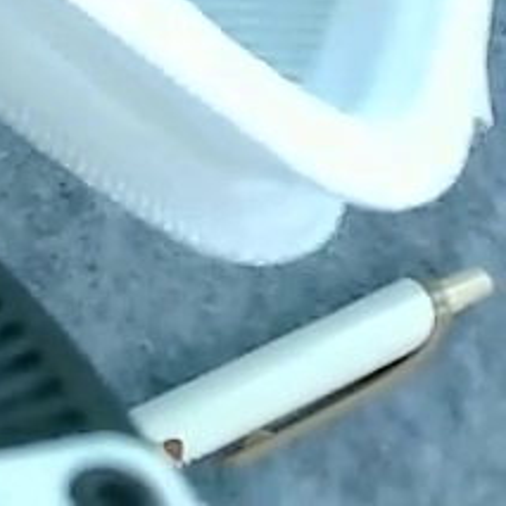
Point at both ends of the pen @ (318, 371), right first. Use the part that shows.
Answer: (491, 278) and (154, 458)
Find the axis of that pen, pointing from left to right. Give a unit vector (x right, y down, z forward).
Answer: [0.79, -0.44, 0.43]
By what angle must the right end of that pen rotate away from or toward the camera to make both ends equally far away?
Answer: turn it 26 degrees toward the camera
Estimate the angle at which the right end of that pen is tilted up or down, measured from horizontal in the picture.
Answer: 28 degrees up
